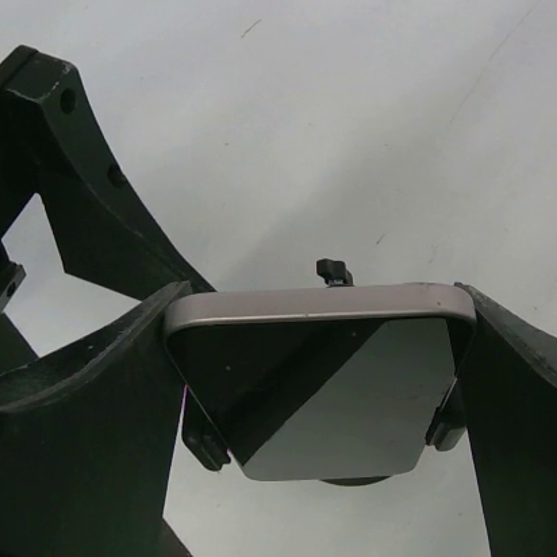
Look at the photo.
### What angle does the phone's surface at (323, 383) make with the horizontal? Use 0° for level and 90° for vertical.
72°

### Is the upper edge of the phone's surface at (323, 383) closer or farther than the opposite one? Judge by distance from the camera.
closer

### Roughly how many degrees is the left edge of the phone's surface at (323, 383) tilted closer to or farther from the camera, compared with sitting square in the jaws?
closer to the camera by 3°

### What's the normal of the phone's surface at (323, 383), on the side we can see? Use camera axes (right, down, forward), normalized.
[0.00, 0.81, -0.58]

